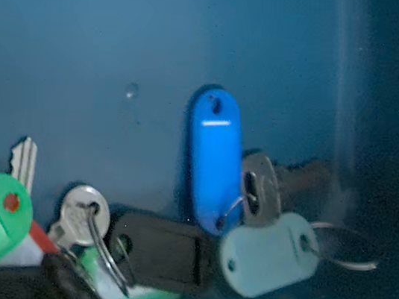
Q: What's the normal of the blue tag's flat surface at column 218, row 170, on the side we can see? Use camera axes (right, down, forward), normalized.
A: x=0.72, y=0.18, z=-0.67
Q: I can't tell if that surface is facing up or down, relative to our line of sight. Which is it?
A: down
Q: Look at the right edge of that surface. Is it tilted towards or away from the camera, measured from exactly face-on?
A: away
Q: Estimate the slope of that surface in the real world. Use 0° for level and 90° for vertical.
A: 4 deg
